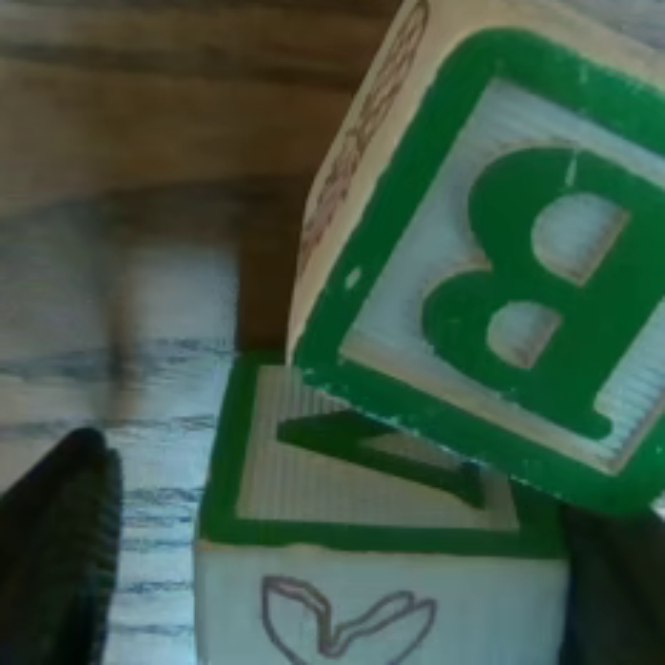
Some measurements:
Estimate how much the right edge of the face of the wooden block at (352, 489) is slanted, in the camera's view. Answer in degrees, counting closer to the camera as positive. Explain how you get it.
Normal (right, down, forward): [0.02, -0.83, -0.56]
Result: -2

